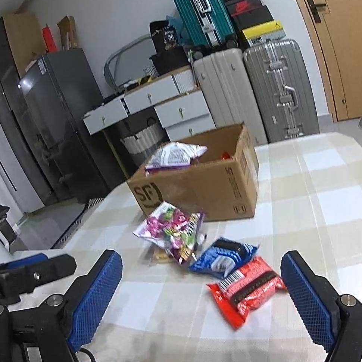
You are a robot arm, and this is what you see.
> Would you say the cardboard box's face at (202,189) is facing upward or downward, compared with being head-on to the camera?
down
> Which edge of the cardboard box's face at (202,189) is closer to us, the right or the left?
right
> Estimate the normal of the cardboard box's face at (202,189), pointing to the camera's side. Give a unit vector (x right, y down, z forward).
(-0.36, 0.53, -0.76)
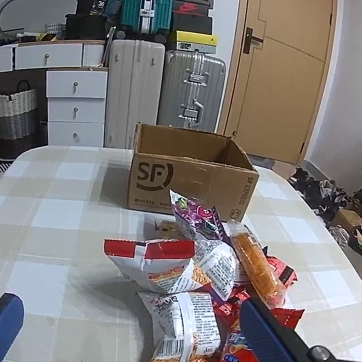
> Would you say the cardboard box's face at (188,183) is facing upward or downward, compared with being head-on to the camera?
down
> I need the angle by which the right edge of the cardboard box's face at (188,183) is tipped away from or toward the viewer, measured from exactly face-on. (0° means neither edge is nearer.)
5° away
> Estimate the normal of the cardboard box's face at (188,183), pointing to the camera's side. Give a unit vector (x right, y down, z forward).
(0.05, 0.49, -0.87)
